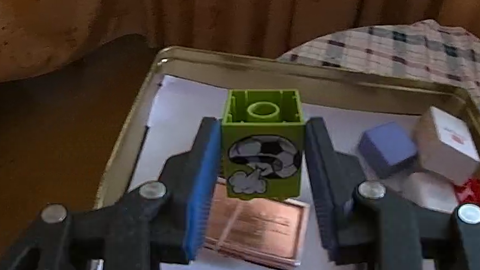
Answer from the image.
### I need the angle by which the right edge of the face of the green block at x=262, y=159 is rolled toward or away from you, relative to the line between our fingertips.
2° toward.

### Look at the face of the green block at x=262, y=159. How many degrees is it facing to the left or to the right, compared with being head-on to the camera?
2° left.

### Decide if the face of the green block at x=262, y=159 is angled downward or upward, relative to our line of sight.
Down.

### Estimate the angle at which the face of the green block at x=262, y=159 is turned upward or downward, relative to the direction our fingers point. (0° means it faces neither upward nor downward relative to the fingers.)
2° down.

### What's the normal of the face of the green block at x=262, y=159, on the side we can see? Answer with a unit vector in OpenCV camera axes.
x=-0.09, y=0.55, z=-0.83

